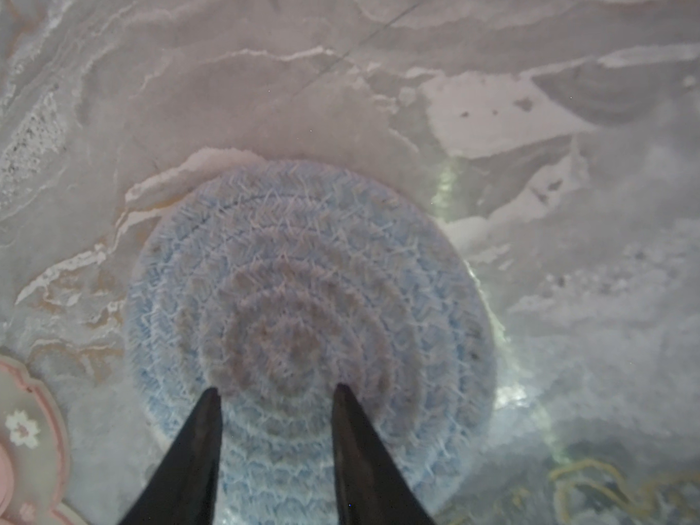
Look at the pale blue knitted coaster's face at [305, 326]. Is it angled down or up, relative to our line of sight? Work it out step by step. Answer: Normal (right, down, forward): (0.02, 0.26, -0.97)
Result: Down.
